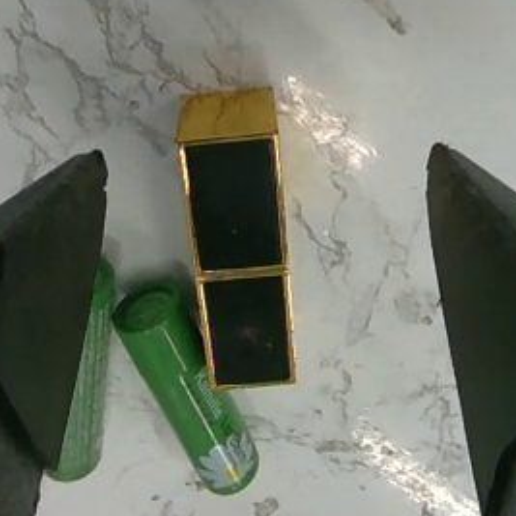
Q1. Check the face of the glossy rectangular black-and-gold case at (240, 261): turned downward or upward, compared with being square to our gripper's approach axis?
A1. Up.

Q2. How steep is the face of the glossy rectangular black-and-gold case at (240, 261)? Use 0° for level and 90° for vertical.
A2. 2°.

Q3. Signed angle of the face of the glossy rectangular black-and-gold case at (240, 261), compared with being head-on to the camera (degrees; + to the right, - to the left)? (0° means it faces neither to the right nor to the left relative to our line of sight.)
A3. 0

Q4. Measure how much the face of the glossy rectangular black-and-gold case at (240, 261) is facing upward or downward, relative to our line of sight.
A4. 36° down.

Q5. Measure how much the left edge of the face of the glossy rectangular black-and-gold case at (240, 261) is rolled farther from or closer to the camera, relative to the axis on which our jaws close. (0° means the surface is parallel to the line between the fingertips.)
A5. 2° closer.

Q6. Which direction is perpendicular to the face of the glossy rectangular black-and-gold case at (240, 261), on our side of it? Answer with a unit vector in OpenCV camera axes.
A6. x=0.02, y=0.59, z=-0.81

